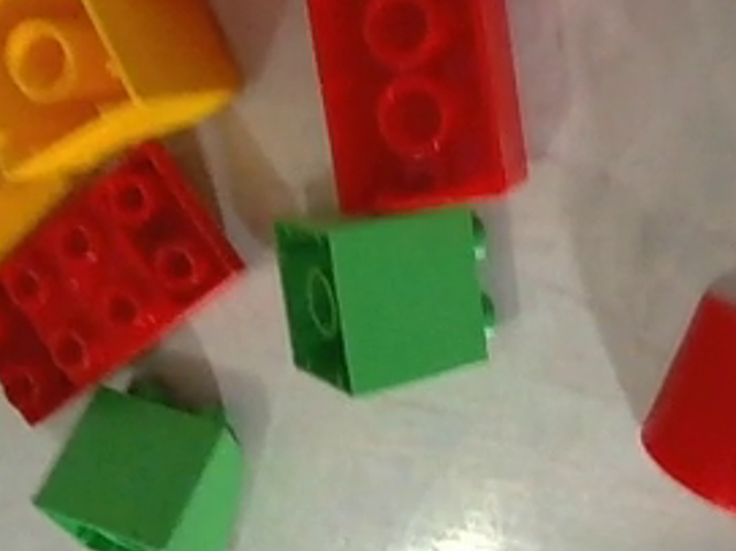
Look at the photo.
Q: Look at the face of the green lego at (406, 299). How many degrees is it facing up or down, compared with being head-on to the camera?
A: 12 degrees down
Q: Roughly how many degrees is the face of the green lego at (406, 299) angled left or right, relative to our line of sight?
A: 25 degrees right
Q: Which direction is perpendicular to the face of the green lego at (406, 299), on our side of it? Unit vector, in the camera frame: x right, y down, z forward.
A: x=0.38, y=0.17, z=-0.91
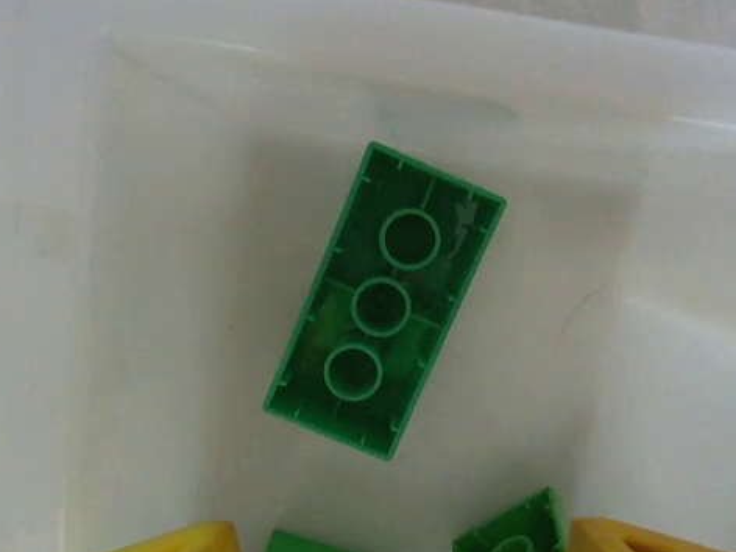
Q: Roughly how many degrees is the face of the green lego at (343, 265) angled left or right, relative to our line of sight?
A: 8 degrees left
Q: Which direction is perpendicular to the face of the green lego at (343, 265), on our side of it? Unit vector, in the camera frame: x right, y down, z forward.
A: x=-0.11, y=0.11, z=-0.99
